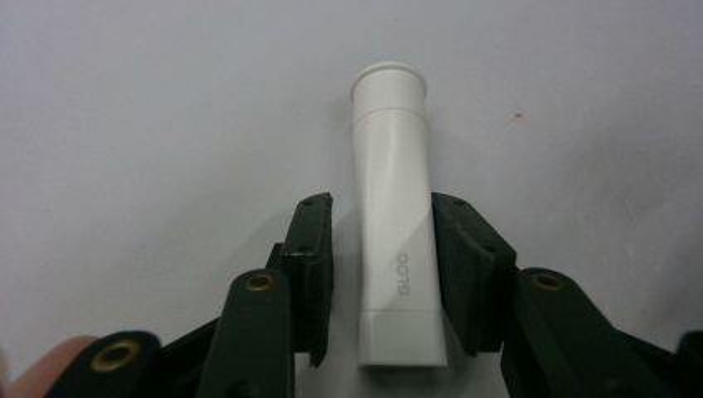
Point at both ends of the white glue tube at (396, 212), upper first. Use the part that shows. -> (382, 63) and (410, 366)
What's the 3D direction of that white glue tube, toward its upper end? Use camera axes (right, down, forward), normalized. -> x=-0.03, y=-0.91, z=0.40
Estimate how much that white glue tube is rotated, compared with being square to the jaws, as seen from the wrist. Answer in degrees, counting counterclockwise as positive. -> 3
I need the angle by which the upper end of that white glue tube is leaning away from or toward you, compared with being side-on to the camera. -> 25 deg away
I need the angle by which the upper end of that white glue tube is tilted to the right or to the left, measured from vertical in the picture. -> 5 deg left
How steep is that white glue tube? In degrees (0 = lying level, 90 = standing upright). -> 4 deg
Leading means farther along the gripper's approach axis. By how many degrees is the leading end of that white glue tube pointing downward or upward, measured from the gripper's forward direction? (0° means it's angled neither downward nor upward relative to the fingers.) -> 49 deg up
